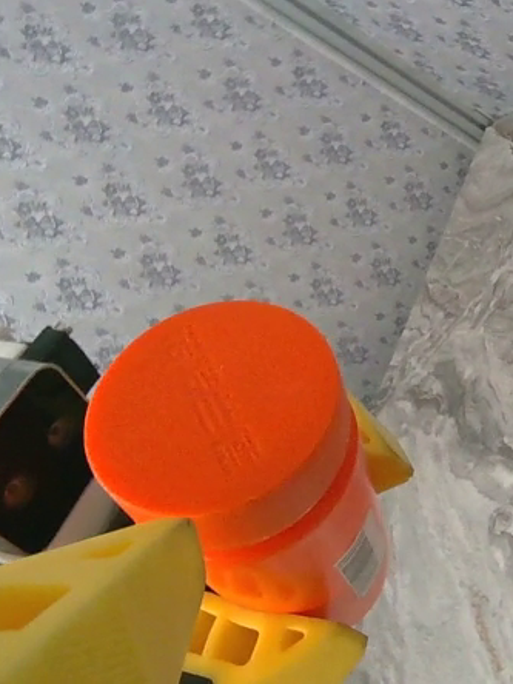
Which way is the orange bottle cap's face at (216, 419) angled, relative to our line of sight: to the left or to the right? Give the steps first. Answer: Normal (right, down, forward): [-0.29, -0.50, -0.82]
Result: to the left
